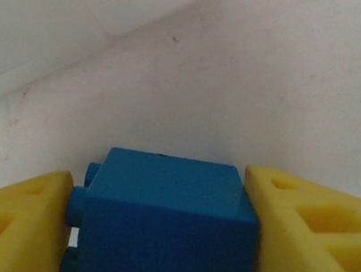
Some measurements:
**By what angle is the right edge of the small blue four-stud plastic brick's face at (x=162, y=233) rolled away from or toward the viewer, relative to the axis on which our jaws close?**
0°

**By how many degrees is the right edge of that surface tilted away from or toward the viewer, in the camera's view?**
1° away

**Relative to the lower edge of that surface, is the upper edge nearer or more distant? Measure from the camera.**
nearer

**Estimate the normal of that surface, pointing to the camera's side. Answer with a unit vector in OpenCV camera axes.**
(0.07, 0.23, -0.97)

